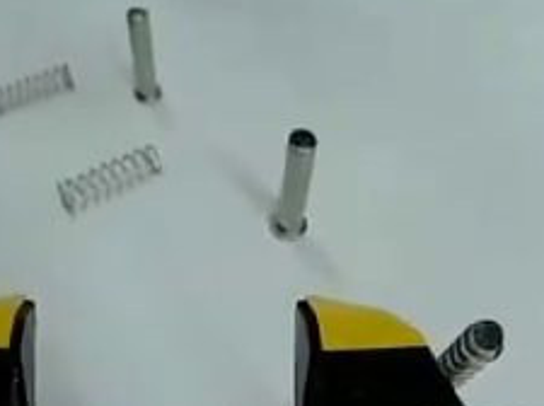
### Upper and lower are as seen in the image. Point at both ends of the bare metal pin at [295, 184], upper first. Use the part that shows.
[304, 129] and [285, 239]

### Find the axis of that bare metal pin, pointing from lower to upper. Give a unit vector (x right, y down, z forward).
x=0.07, y=-0.61, z=-0.79

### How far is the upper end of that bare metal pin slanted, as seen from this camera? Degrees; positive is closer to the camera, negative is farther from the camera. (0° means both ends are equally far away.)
51

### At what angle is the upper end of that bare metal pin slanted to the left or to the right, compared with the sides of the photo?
10° right

